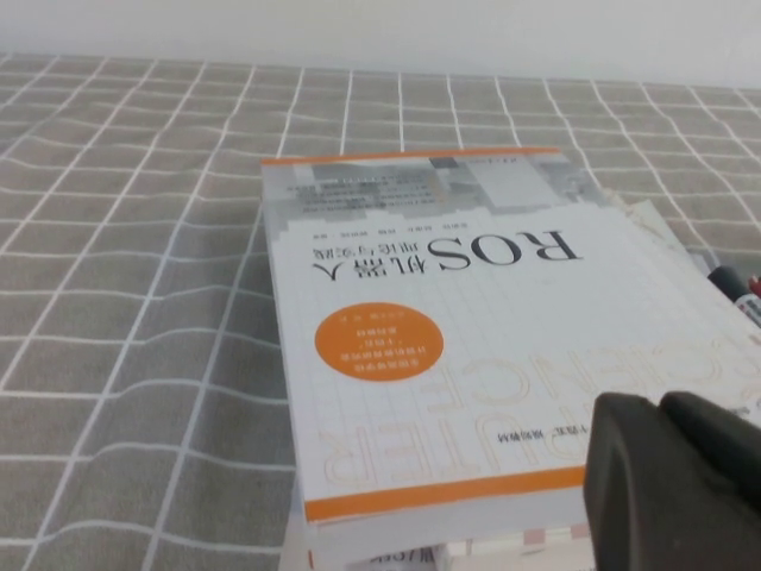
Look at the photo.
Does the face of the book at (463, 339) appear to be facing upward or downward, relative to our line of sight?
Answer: up
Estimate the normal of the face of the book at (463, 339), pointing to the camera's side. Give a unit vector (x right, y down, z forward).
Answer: x=0.03, y=-0.82, z=-0.58
